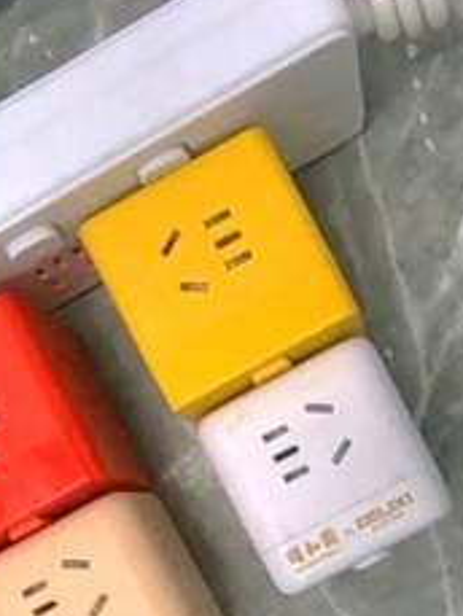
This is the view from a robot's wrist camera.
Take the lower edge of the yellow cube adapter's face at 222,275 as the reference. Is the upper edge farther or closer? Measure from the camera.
farther
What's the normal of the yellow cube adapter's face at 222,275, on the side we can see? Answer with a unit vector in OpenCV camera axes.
(-0.15, -0.18, -0.97)
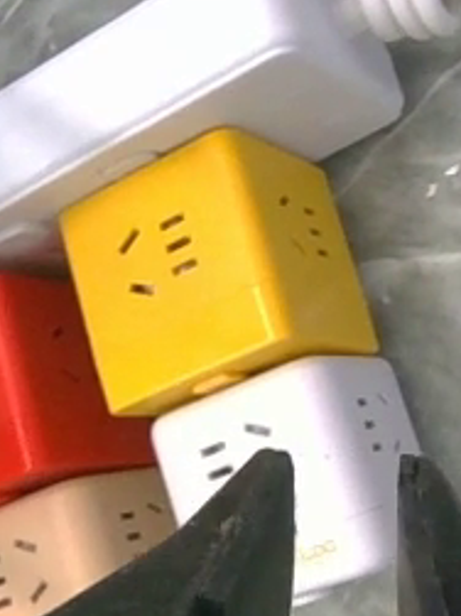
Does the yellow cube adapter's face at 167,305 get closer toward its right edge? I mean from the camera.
yes
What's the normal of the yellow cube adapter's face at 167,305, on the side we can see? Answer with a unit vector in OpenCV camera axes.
(-0.51, -0.07, -0.86)
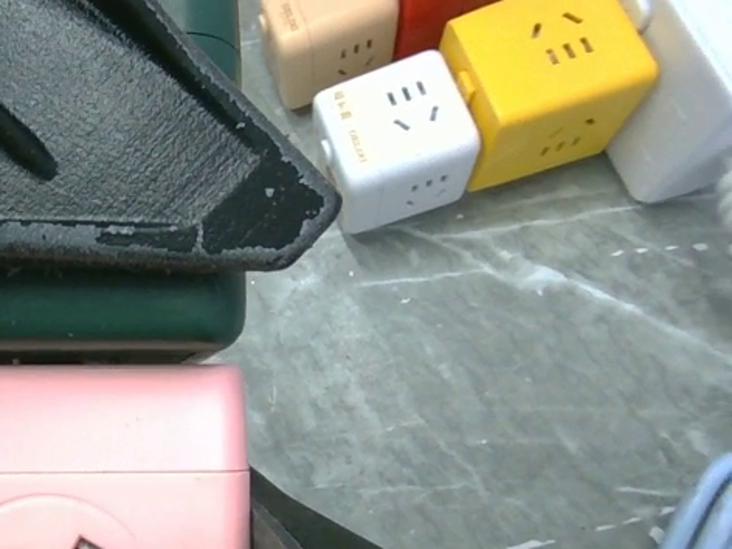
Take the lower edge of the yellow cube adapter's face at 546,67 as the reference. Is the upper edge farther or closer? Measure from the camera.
farther
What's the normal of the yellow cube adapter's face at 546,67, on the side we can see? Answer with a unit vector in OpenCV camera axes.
(0.06, -0.35, -0.94)
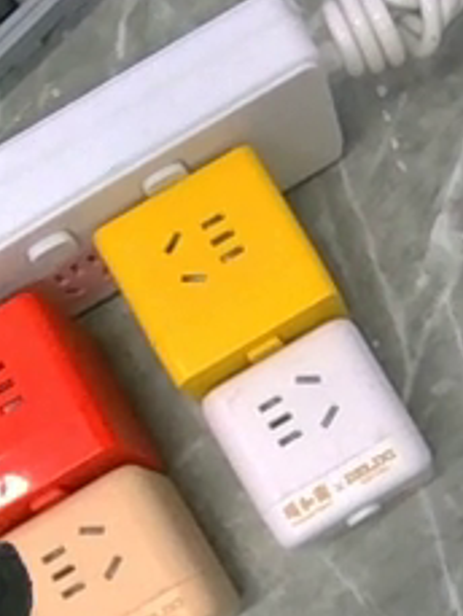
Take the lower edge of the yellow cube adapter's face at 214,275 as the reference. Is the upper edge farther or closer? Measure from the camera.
farther
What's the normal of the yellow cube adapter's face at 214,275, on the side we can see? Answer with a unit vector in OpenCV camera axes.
(-0.20, -0.25, -0.95)
